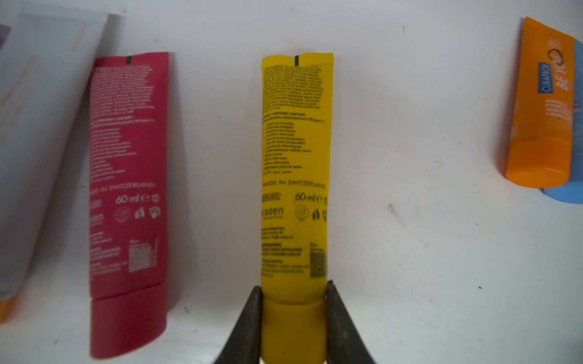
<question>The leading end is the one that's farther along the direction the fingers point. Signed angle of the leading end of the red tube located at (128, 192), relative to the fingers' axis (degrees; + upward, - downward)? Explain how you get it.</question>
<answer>Ends: upper (130, 40); lower (126, 353)
Axis, lower to upper (right, down, forward): x=-0.17, y=-0.96, z=0.21
Fingers: x=-0.01, y=-0.46, z=0.89
Result: 50</answer>
